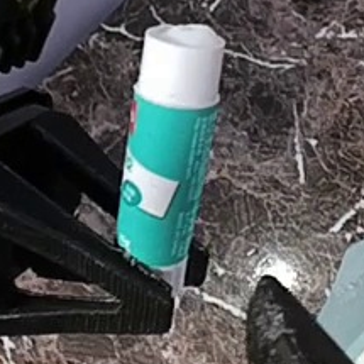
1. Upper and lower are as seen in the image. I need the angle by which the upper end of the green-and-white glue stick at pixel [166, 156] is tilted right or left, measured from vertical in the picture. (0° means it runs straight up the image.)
7° right
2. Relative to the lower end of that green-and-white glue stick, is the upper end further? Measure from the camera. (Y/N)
N
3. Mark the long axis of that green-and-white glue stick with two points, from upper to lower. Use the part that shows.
[181, 23] and [149, 288]
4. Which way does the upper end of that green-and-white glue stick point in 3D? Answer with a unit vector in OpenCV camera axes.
(0.12, -0.88, -0.46)
